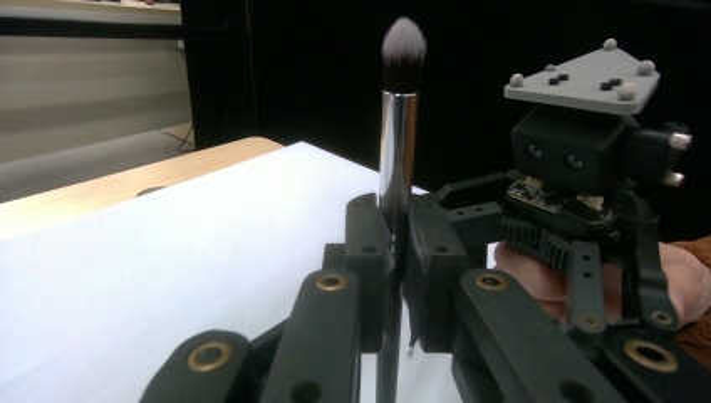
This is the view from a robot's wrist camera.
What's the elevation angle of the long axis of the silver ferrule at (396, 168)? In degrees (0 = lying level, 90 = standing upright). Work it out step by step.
Ends: upper (401, 92); lower (391, 242)
Axis, lower to upper (right, down, forward): (0.02, -0.92, -0.39)
Up: (0.16, -0.86, -0.48)
Result: 80 degrees
